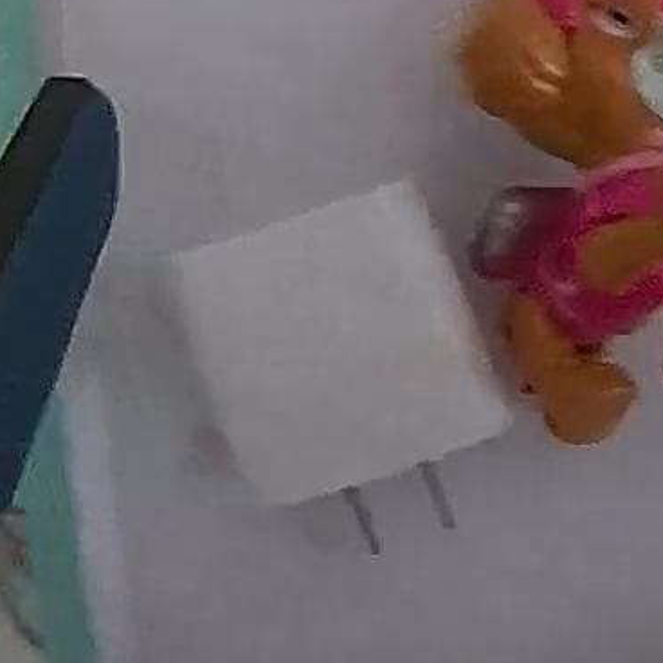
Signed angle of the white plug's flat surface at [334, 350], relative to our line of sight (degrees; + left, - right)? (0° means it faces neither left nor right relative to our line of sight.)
-1
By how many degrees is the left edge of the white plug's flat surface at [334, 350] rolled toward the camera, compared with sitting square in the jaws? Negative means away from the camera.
4
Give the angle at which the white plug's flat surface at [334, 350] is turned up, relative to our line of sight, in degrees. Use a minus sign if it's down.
-9
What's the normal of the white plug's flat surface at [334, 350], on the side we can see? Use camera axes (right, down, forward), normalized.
[0.02, 0.13, -0.99]
